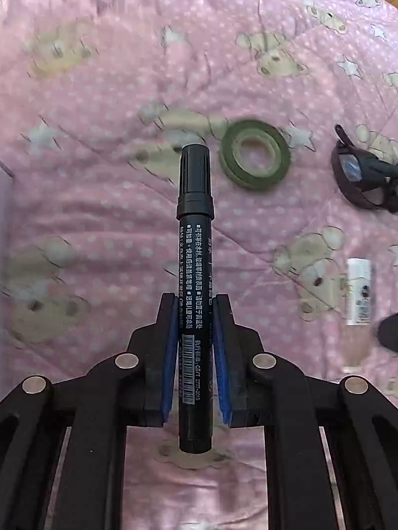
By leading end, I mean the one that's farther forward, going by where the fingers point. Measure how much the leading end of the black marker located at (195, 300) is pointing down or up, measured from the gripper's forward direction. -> 61° up
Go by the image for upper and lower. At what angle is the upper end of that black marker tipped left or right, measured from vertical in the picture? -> 1° right
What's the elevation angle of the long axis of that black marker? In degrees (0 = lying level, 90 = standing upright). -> 1°
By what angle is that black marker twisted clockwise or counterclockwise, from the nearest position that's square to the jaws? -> 1° clockwise
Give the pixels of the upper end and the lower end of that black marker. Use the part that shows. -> (196, 144) and (193, 454)
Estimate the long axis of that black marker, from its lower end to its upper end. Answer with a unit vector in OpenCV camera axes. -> x=0.01, y=-0.99, z=0.11
